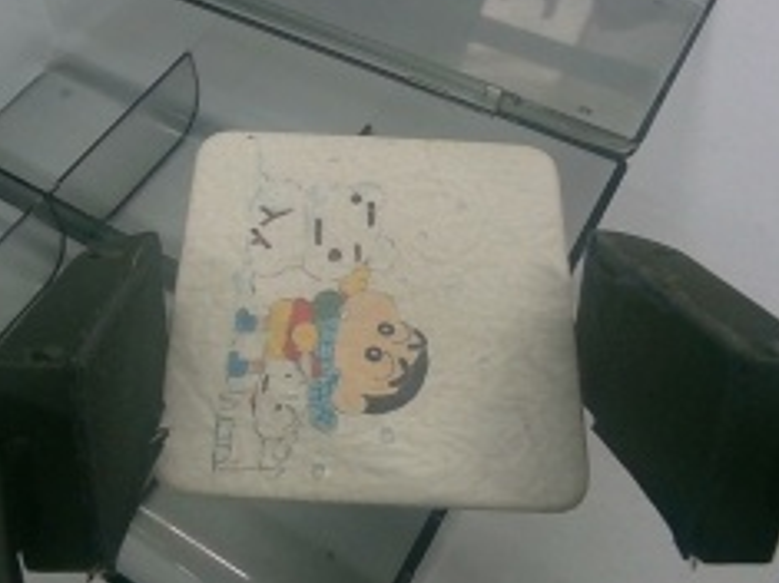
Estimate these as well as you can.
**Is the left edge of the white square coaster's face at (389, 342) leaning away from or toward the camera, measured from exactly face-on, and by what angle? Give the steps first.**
Normal (right, down, forward): [0.10, -0.35, -0.93]
Result: 6° toward

